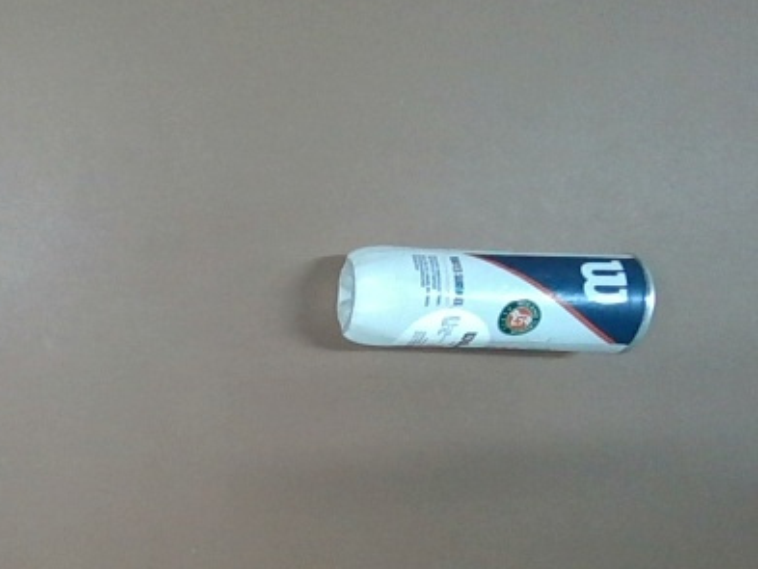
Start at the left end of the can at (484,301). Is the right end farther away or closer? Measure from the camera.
farther away

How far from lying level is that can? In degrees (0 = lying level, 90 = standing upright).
3°

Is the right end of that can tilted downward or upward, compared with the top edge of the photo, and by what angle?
down by 2°

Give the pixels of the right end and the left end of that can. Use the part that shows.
(653,307) and (338,296)

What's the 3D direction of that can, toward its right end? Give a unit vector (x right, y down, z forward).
[0.97, 0.05, 0.22]

